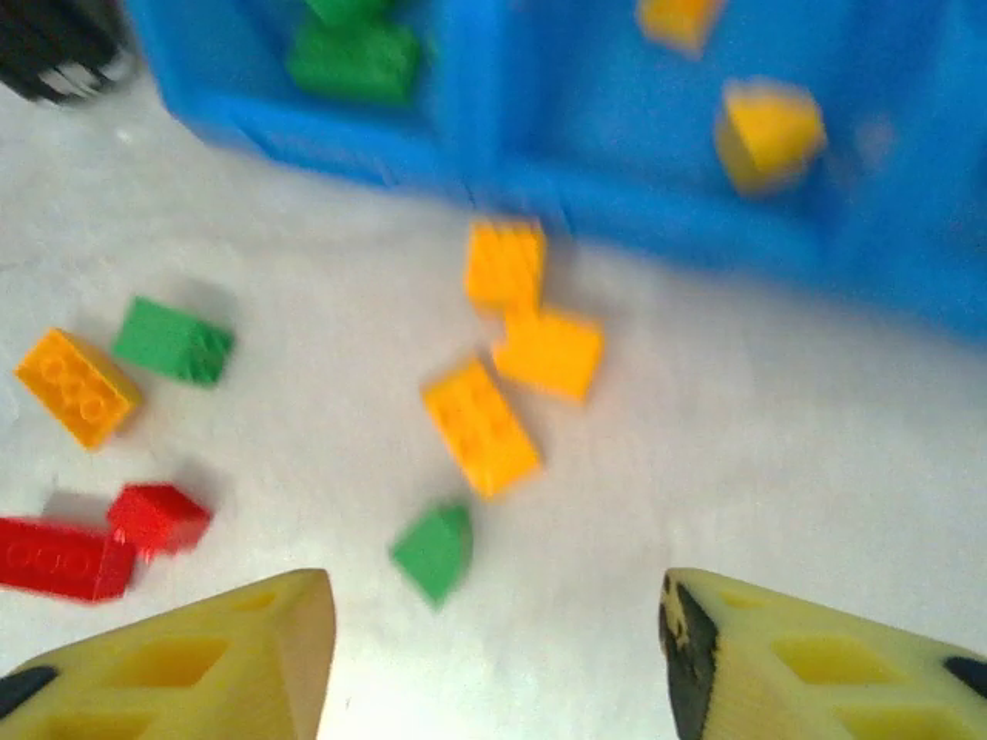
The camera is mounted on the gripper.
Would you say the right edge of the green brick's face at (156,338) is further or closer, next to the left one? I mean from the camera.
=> Closer.
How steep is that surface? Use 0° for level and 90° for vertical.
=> 2°.
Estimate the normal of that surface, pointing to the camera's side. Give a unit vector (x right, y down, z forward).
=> [-0.16, -0.15, -0.98]
